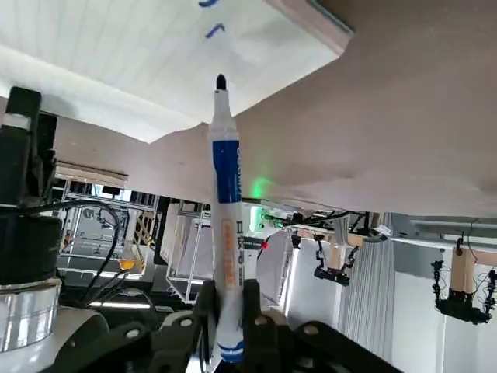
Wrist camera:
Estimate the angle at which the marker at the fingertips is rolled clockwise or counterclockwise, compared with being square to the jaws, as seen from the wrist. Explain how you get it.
Ends: lower <234, 362>; upper <220, 74>
Axis, upper to lower (right, down, forward): x=0.04, y=0.99, z=0.14
Fingers: x=0.01, y=-0.11, z=0.99
Result: counterclockwise by 1°
